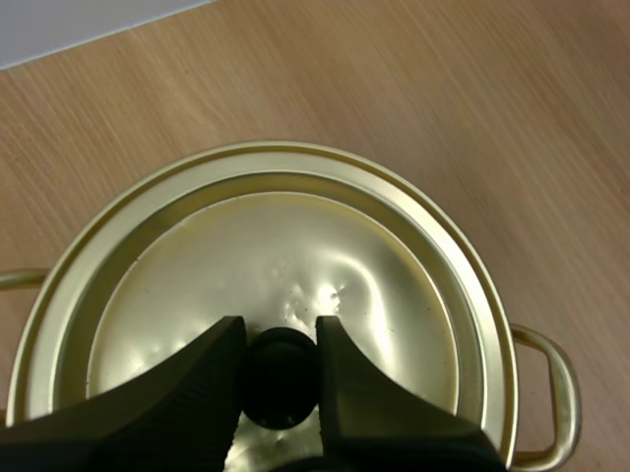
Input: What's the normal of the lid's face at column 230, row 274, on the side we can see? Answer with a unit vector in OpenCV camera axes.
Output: x=0.14, y=-0.22, z=-0.97
